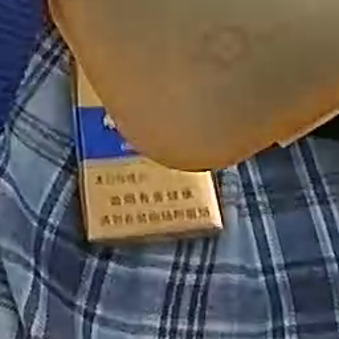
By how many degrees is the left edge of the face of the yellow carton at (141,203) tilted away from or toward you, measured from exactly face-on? Away from me by 7°.
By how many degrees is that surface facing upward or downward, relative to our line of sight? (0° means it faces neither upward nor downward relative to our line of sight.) Upward by 8°.
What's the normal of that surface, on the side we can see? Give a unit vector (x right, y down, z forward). [-0.10, -0.19, -0.98]
